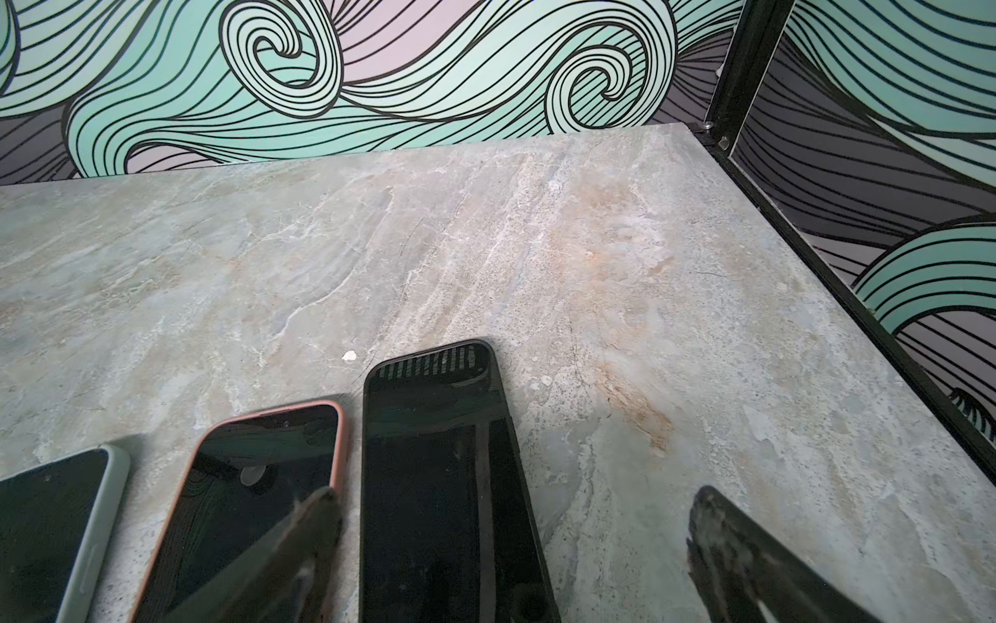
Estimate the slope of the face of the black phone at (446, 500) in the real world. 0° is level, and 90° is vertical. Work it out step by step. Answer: Normal (right, down, forward): [-0.09, -0.64, -0.77]
Up: [-0.08, -0.64, -0.76]
Result: 1 deg
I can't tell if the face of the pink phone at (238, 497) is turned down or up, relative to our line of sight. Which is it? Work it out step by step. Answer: Normal (right, down, forward): [-0.09, -0.64, -0.77]
Result: up
